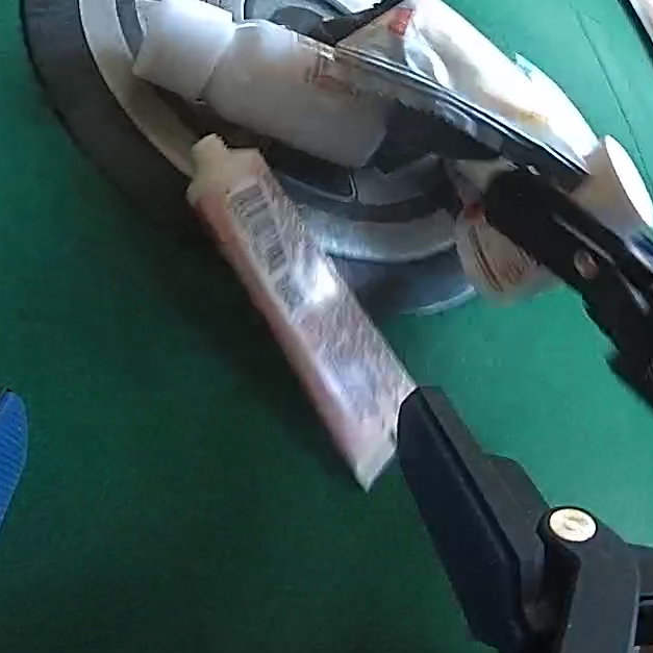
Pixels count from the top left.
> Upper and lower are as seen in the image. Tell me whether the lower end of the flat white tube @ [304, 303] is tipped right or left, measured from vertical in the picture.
Right.
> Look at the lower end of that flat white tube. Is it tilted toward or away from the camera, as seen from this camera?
Away.
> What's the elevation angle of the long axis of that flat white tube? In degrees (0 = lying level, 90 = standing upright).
9°.
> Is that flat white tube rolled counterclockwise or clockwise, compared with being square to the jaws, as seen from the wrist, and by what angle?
Counterclockwise by 34°.
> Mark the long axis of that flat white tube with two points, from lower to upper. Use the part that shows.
[405, 468] and [202, 139]
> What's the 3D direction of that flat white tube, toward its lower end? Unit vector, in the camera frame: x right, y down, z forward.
x=0.51, y=0.83, z=0.20
